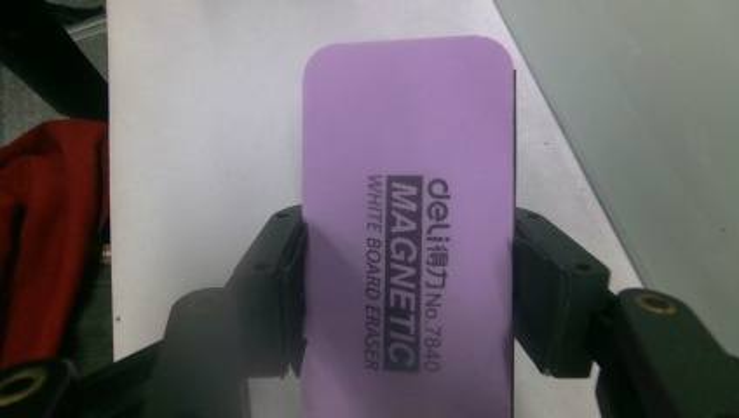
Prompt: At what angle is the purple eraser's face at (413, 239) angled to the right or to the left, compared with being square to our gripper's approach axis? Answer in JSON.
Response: {"direction": "left", "degrees": 10}

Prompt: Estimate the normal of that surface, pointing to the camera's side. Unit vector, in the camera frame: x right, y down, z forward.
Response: [-0.16, -0.04, -0.99]

